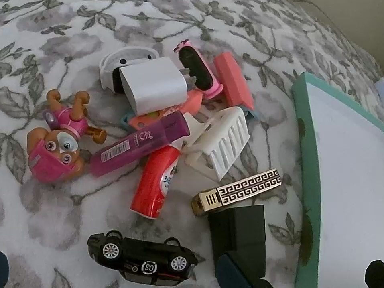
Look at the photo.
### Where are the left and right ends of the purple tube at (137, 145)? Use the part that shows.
(89, 169) and (186, 121)

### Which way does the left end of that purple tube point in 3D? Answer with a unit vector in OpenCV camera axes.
(-0.89, 0.40, 0.22)

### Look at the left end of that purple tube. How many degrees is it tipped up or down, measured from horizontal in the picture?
27° down

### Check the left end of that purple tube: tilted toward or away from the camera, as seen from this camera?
away from the camera

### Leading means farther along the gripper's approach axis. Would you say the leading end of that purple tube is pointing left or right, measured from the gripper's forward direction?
left

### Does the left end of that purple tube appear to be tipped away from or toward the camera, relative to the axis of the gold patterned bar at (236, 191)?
away from the camera

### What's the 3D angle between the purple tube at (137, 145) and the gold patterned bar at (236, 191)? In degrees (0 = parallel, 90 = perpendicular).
37°

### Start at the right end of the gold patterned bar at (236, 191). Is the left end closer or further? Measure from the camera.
closer

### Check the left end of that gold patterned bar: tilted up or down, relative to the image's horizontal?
down

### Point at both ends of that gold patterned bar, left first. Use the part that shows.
(191, 206) and (279, 174)

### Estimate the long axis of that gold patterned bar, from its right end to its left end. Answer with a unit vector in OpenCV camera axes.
(-0.89, 0.23, -0.40)

